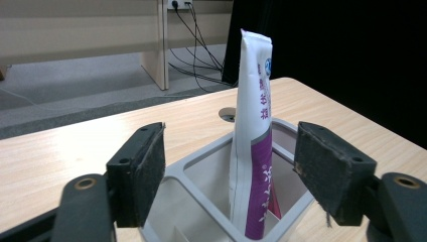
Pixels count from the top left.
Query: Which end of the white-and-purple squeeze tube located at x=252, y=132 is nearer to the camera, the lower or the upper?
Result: the upper end
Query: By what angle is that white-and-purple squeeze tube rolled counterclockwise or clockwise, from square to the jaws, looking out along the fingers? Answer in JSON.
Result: {"direction": "none", "degrees": 0}
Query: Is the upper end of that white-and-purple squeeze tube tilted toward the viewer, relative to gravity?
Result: no
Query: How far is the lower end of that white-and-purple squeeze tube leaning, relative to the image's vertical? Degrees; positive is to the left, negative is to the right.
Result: 3
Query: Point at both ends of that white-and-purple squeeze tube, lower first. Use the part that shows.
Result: x=246, y=238 and x=257, y=30
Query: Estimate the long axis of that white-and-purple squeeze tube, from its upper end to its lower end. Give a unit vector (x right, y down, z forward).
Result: [0.01, 0.96, 0.29]
